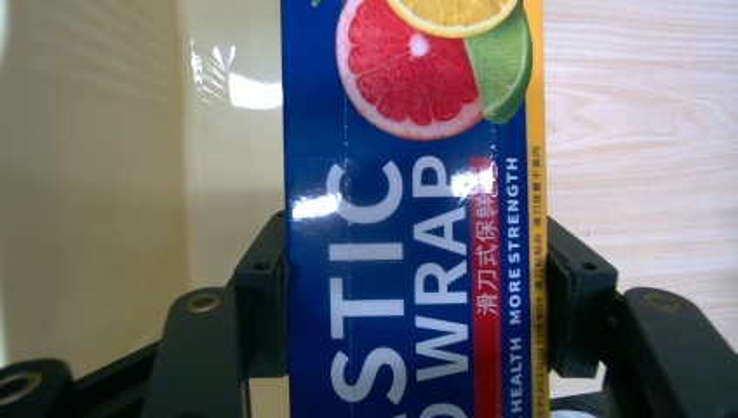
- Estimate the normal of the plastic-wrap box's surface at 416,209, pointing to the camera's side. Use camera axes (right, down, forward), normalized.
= x=0.02, y=-0.02, z=-1.00
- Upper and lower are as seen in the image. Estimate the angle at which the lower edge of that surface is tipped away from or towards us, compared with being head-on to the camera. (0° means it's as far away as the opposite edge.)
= 1 degree towards us
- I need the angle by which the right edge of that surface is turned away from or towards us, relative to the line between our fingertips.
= 1 degree away from us
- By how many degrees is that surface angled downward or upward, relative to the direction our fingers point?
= 18 degrees upward
